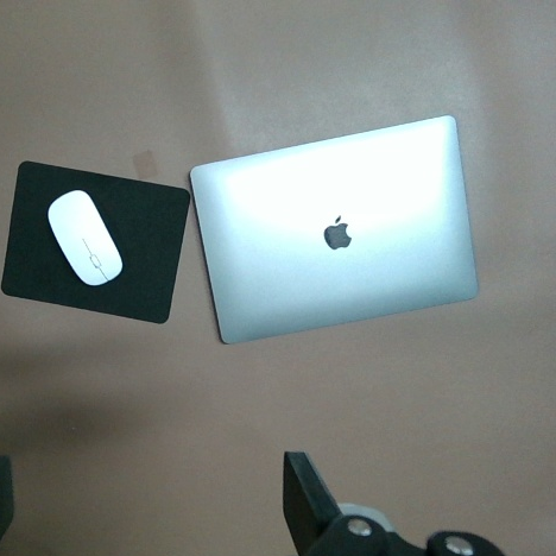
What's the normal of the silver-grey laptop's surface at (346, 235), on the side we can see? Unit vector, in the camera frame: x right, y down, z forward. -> x=0.17, y=0.08, z=-0.98
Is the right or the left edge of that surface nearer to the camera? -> The left edge
